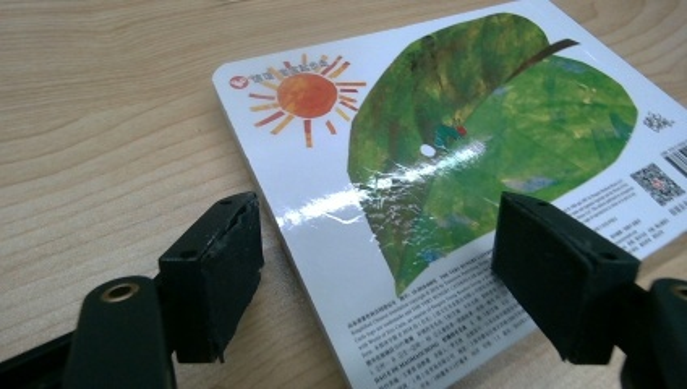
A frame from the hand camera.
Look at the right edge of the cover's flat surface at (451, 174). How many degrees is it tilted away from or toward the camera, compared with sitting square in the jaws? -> away from the camera by 7 degrees
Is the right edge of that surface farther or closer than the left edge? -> farther
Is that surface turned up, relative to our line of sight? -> yes
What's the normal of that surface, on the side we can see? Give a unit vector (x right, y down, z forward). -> x=0.12, y=-0.46, z=-0.88
